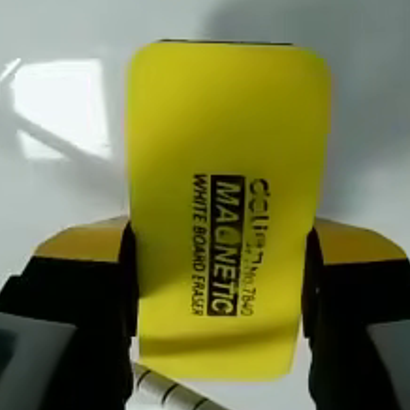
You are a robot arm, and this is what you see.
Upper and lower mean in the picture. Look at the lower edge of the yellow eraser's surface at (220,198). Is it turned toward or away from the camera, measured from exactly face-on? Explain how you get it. Normal (right, down, forward): [-0.06, 0.37, -0.93]
Result: away from the camera
